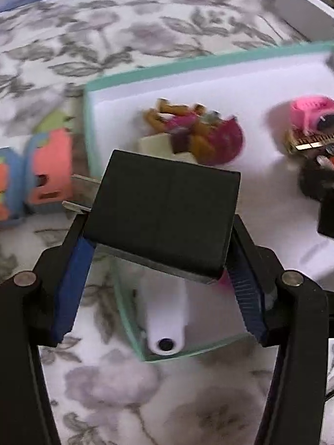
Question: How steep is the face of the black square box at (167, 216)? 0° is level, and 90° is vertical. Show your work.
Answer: Normal (right, down, forward): x=-0.05, y=-0.32, z=-0.95
Up: x=-0.01, y=-0.33, z=-0.94
Result: 3 degrees

